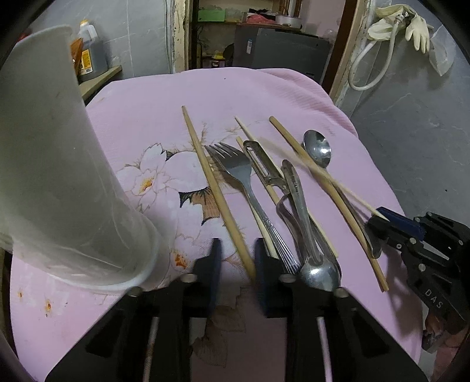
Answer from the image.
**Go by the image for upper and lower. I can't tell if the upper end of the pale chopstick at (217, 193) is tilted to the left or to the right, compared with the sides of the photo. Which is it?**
To the left.

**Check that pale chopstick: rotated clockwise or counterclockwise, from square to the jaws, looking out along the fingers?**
Counterclockwise.

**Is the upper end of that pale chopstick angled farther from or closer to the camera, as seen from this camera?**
Farther from the camera.

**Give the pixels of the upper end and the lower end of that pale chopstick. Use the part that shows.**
(181, 106) and (255, 280)

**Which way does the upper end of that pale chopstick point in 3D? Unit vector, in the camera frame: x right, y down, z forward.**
[-0.38, -0.78, 0.50]

